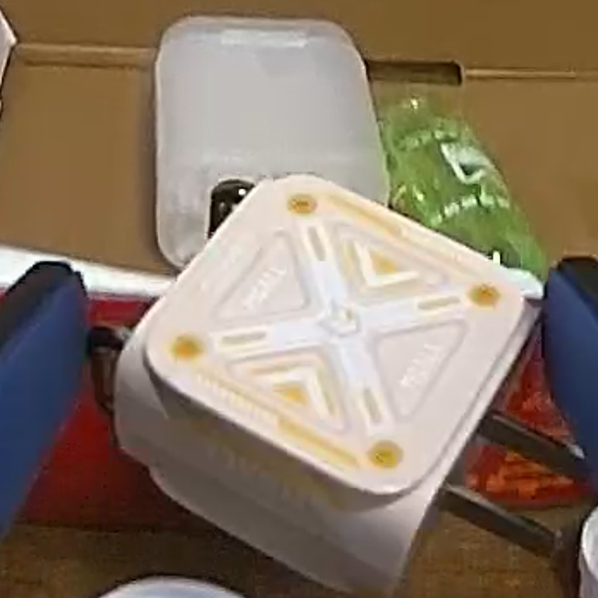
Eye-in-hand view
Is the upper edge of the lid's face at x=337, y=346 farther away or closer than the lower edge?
Farther away
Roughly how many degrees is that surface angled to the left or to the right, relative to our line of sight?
To the right by 7 degrees
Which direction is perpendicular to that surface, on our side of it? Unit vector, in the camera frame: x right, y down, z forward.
[0.07, -0.68, -0.73]
